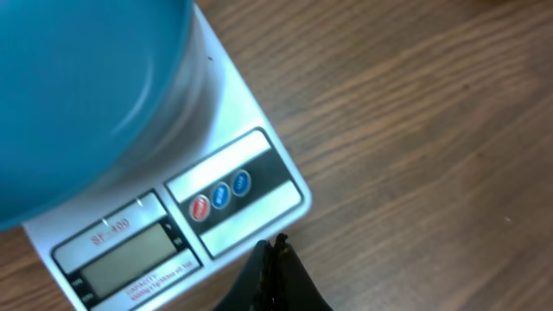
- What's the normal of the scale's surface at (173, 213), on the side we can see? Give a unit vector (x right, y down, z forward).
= (0.11, -0.01, -0.99)
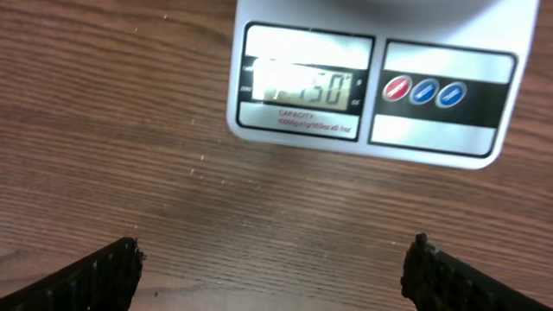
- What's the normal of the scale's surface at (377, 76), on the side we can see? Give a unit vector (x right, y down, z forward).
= (-0.05, 0.18, -0.98)
